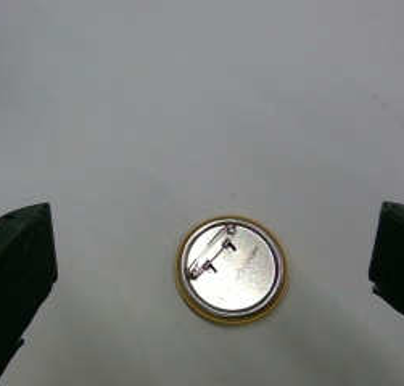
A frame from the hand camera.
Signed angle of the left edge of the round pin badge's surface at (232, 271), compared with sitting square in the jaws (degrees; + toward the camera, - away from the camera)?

-4

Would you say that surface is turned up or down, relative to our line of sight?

Up

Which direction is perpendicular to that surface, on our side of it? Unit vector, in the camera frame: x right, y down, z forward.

x=-0.01, y=-0.51, z=-0.86

